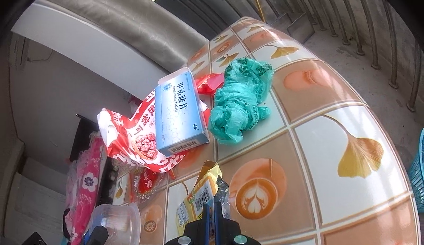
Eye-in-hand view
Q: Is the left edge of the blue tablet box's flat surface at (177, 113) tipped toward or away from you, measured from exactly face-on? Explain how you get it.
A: Normal (right, down, forward): [-0.29, -0.49, -0.82]
Result: Away
